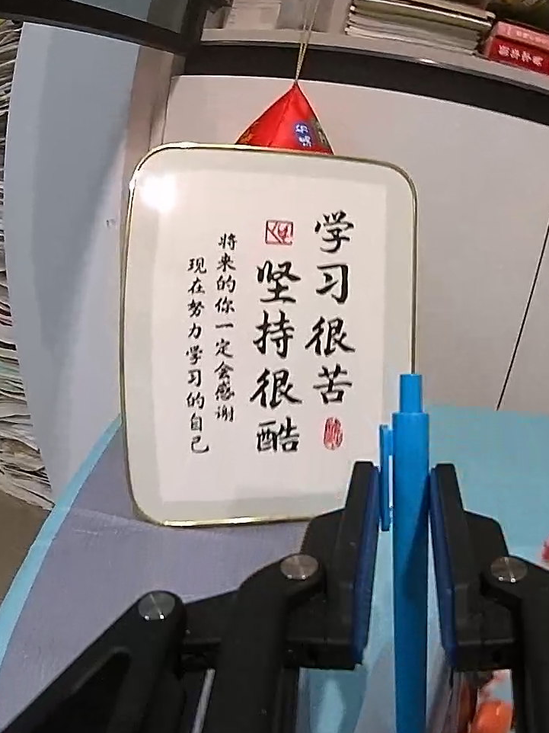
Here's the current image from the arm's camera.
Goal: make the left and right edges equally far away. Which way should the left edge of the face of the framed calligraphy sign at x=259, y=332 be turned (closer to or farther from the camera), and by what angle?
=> turn it 5° farther from the camera
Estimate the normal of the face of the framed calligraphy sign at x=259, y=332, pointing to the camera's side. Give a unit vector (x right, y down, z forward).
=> x=0.13, y=0.05, z=-0.99
